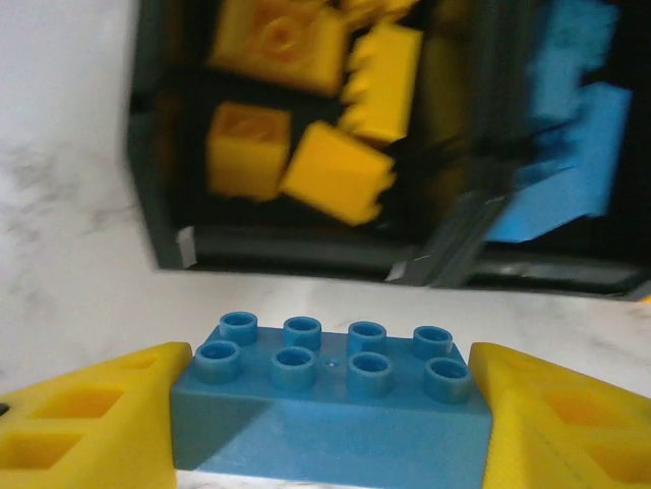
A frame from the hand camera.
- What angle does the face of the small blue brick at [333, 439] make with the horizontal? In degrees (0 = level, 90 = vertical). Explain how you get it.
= Normal (right, down, forward): (-0.06, 0.20, -0.98)
Up: (0.16, 0.04, -0.99)
Result: 16 degrees.
